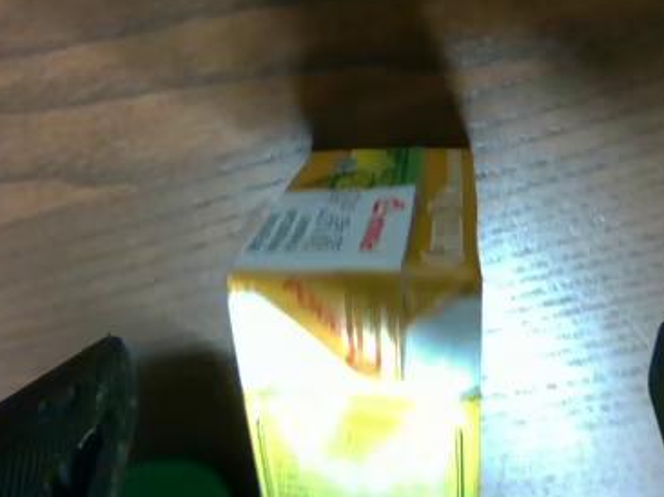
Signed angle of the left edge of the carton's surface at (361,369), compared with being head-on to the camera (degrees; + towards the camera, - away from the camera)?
-11
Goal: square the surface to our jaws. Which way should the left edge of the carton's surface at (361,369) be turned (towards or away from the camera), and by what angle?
Turn it 7 degrees towards the camera
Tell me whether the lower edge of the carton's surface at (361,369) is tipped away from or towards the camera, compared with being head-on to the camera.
Away from the camera
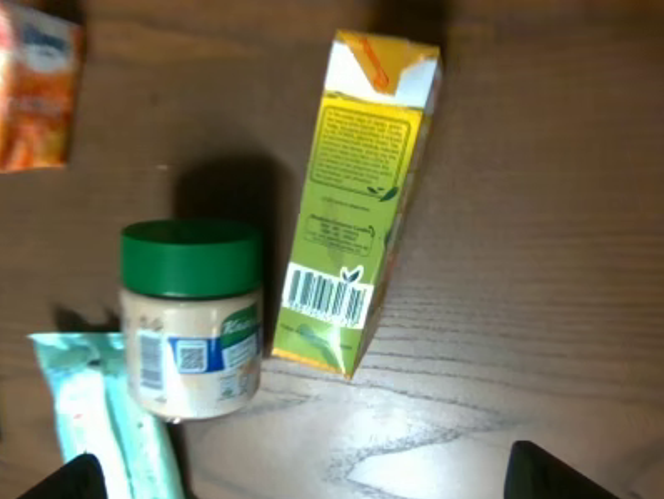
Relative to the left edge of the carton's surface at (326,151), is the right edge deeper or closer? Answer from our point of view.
Closer
